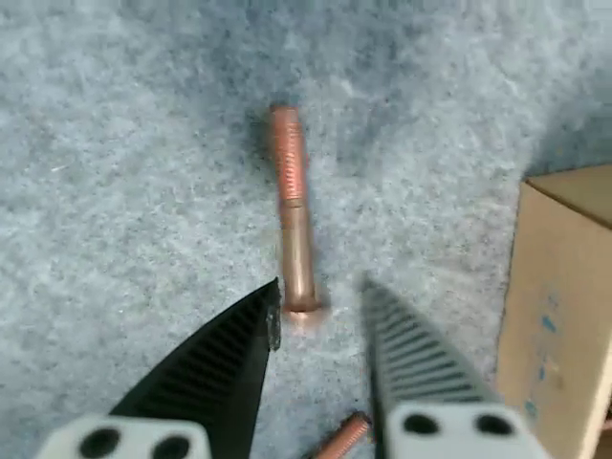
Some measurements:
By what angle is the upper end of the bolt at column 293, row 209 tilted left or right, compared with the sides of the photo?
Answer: Left by 5 degrees.
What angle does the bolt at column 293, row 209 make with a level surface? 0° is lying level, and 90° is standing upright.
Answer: 2 degrees.
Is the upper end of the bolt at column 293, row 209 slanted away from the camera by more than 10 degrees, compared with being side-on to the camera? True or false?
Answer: False.
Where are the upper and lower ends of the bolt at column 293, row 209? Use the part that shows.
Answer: column 284, row 103 and column 302, row 312
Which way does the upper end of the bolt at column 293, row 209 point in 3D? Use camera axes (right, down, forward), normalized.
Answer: (-0.06, -0.89, -0.45)
